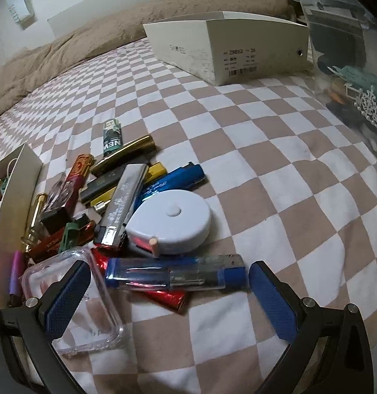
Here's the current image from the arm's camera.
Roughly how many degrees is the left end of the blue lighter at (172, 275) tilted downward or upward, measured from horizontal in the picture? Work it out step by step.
Ends: left (97, 273); right (247, 269)
Result: 1° downward
